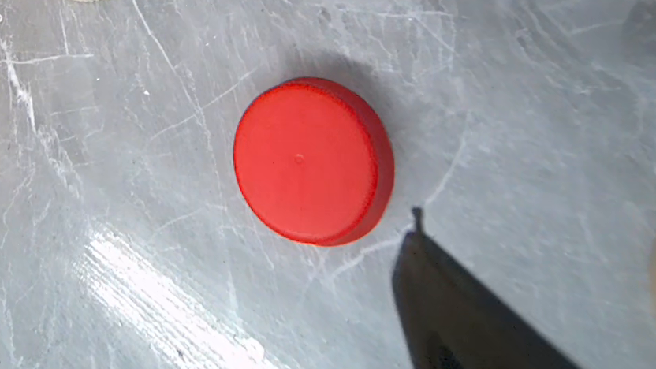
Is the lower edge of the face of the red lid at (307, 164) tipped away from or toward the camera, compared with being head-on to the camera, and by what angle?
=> away by 3 degrees
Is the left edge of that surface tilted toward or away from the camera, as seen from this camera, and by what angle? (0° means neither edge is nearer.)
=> away by 12 degrees
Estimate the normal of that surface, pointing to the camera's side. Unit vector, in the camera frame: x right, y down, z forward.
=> [-0.18, 0.08, -0.98]
